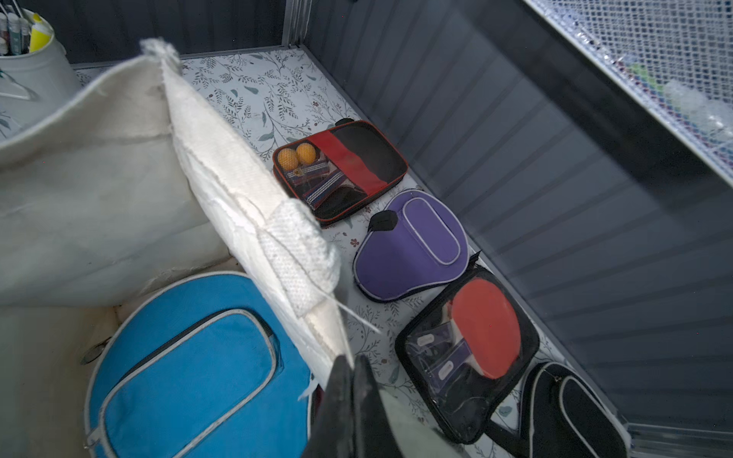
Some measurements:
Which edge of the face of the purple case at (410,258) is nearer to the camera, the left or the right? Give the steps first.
Normal (right, down, forward): (0.31, -0.47, -0.83)
Result: Left
